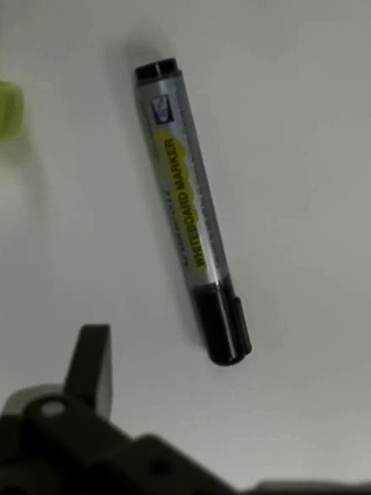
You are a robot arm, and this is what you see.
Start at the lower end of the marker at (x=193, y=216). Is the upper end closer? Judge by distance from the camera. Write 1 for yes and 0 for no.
1
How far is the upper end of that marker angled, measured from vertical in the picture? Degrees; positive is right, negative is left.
-15
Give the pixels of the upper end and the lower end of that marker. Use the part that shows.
(x=152, y=63) and (x=231, y=364)
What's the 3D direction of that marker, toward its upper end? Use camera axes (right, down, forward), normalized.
[-0.25, -0.93, -0.25]
